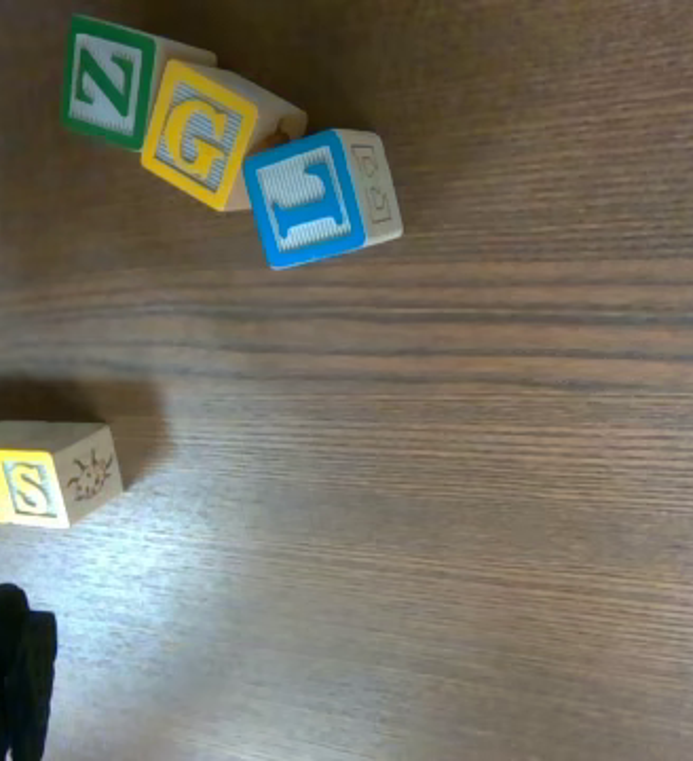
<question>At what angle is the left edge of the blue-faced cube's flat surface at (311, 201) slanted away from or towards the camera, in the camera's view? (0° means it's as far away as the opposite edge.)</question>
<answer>Away by 24 degrees.</answer>
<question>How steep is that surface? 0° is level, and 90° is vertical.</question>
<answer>2 degrees.</answer>
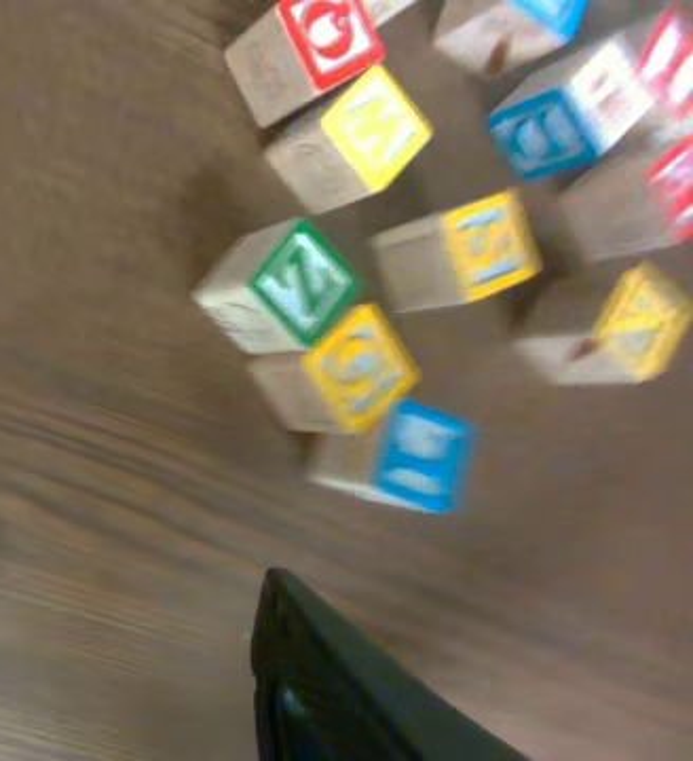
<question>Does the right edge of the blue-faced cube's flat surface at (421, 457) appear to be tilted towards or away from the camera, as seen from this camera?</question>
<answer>Away.</answer>
